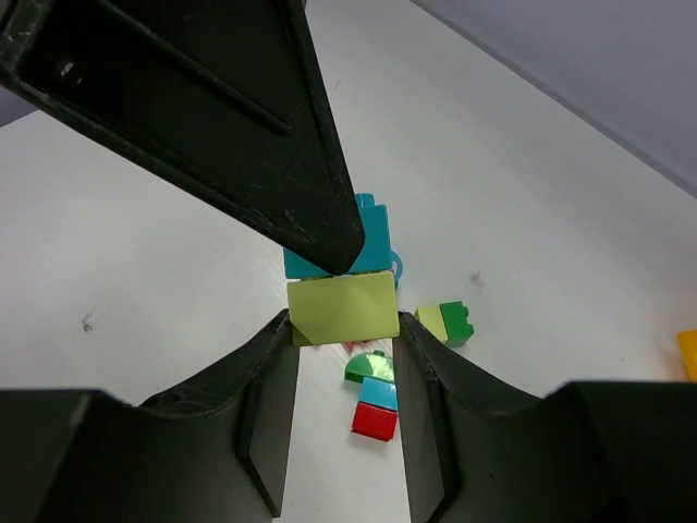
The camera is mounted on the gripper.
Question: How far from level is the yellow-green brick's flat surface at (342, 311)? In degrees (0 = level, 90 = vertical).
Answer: 28 degrees

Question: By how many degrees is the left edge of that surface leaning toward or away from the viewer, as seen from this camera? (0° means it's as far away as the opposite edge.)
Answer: 4 degrees away from the viewer

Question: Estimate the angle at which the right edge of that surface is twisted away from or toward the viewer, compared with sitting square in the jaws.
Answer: 3 degrees toward the viewer

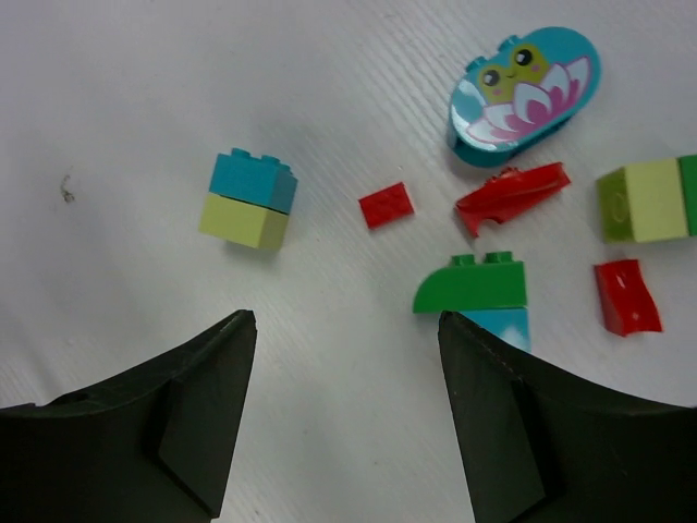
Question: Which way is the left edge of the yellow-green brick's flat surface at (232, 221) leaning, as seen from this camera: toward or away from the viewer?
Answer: Away from the viewer

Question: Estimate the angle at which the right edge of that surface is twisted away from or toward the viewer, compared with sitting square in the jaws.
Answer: 10 degrees toward the viewer

